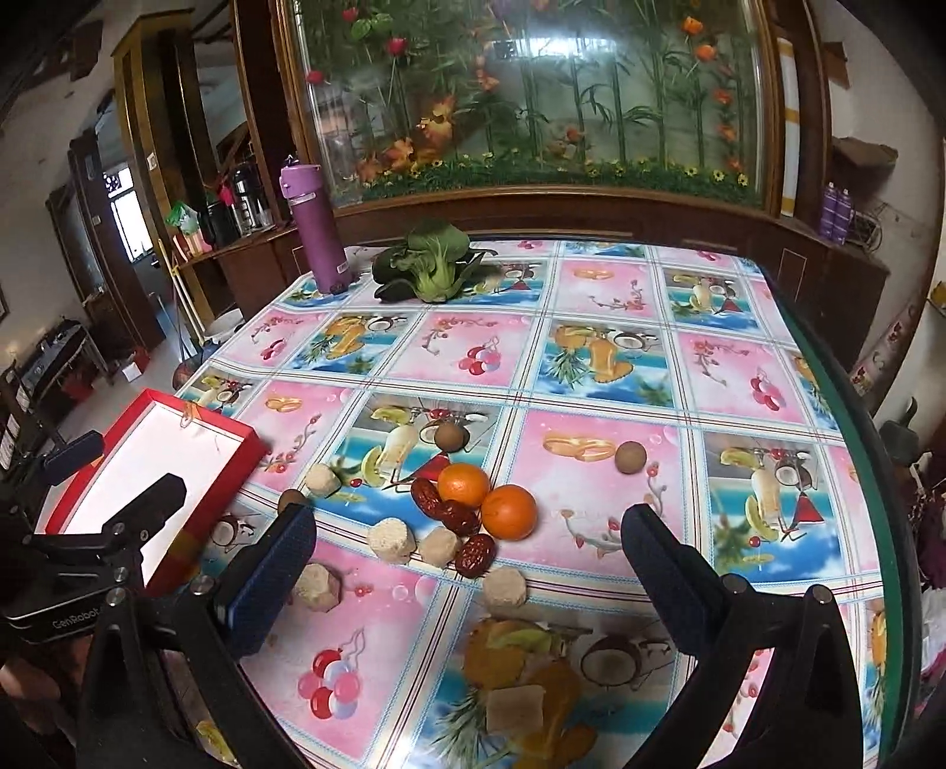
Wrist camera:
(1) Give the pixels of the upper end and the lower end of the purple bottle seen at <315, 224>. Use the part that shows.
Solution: <294, 155> and <339, 293>
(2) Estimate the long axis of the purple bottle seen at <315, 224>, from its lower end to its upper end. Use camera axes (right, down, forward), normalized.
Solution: x=-0.15, y=-0.75, z=-0.64
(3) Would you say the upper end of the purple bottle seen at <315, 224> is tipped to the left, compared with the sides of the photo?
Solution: yes
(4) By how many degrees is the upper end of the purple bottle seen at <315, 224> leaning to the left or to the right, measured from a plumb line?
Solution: 2 degrees to the left
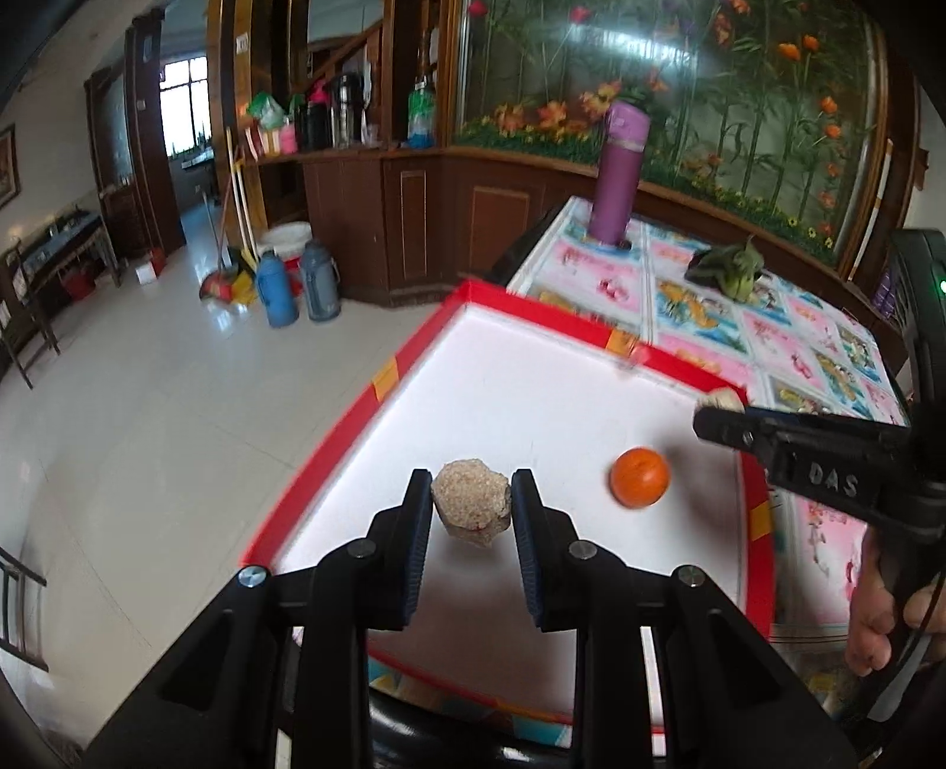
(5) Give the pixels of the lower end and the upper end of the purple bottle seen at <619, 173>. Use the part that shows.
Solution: <605, 244> and <630, 103>
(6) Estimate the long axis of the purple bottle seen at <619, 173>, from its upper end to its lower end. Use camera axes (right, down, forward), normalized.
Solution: x=-0.03, y=0.70, z=0.71
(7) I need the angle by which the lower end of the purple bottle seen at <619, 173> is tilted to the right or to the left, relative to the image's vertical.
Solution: 10 degrees to the left
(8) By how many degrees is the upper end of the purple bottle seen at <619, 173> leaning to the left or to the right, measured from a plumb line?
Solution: 4 degrees to the left
